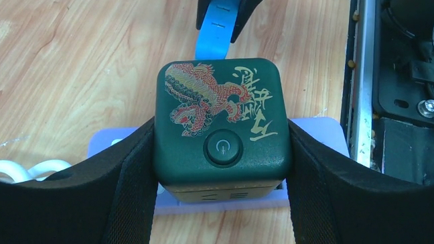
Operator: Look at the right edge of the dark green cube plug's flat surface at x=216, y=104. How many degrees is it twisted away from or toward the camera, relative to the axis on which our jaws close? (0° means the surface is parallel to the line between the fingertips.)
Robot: Away by 2 degrees.
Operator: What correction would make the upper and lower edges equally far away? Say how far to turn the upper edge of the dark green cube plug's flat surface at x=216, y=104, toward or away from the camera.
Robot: Turn it toward the camera by 22 degrees.
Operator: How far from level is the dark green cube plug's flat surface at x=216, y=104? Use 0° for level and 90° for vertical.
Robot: 2 degrees.
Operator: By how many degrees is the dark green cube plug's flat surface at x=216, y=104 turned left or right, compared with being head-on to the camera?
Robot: 0 degrees.
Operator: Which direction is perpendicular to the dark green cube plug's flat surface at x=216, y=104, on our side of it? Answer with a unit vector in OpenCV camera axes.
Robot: x=0.00, y=-0.31, z=-0.95
